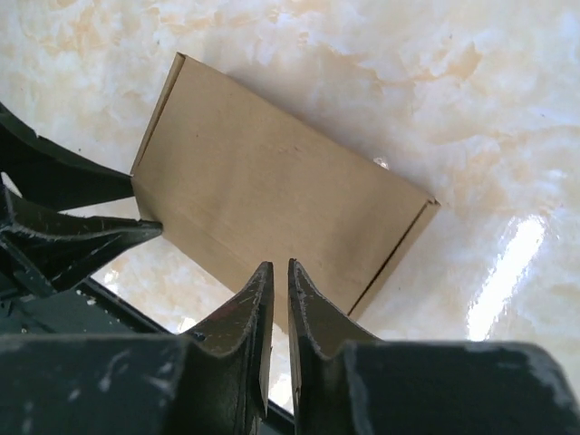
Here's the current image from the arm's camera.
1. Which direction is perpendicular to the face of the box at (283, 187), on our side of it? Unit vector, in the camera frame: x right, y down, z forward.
x=-0.35, y=0.03, z=-0.94
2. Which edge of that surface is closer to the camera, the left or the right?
Right.
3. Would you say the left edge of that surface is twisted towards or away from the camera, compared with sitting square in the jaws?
Away.
